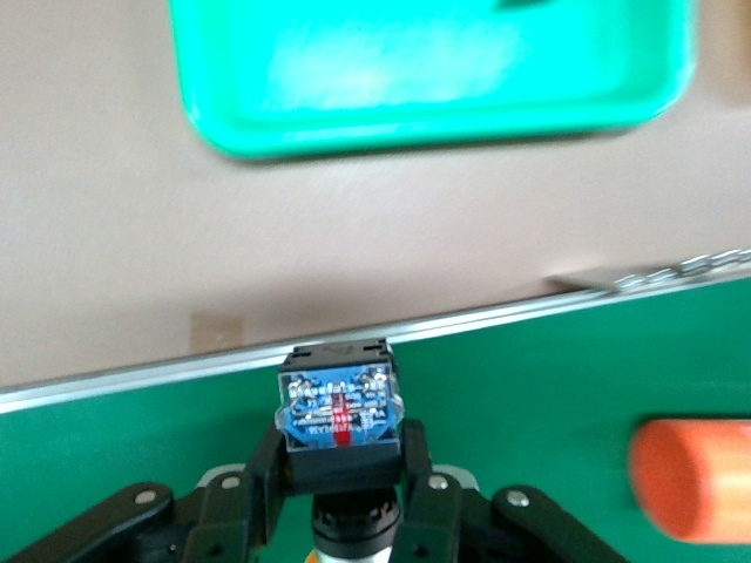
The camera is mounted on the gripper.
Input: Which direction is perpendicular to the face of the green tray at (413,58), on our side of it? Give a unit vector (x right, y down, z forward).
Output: (0.07, 0.11, -0.99)
